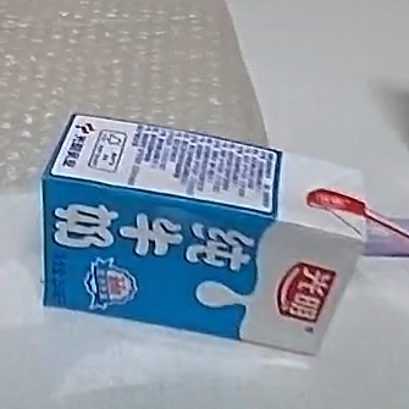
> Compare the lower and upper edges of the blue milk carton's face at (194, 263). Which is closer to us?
upper
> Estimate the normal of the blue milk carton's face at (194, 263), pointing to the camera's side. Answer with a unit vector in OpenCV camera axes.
(-0.11, 0.60, -0.79)
